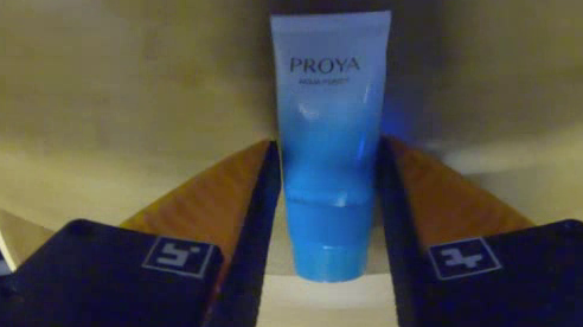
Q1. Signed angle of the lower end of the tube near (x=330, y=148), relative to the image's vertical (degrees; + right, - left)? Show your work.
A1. Ends: lower (x=332, y=281); upper (x=330, y=9)
Result: 0

